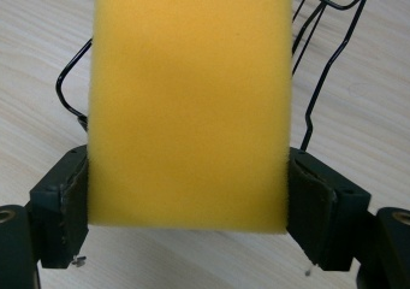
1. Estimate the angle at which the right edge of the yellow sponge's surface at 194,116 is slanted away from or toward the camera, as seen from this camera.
6° away
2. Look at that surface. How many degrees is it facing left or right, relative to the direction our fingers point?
2° left
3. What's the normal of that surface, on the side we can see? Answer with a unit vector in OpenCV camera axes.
[0.15, 0.00, -0.99]
